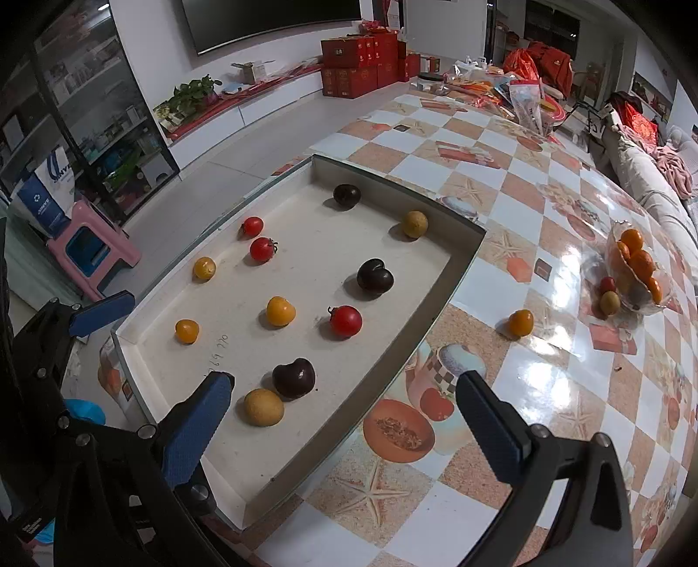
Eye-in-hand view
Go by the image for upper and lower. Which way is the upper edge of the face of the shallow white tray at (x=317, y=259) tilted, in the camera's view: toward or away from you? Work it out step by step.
Normal (right, down, forward): x=-0.05, y=-0.55, z=-0.83
Result: Away from me.
